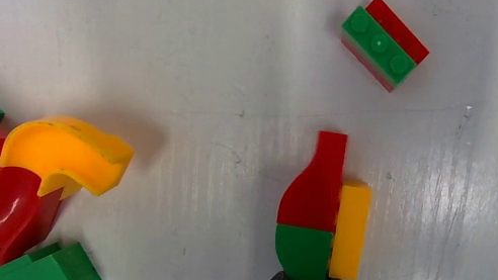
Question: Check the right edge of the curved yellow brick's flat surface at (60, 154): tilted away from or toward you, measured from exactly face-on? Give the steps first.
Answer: Normal (right, down, forward): x=-0.42, y=0.19, z=-0.89
Result: toward me

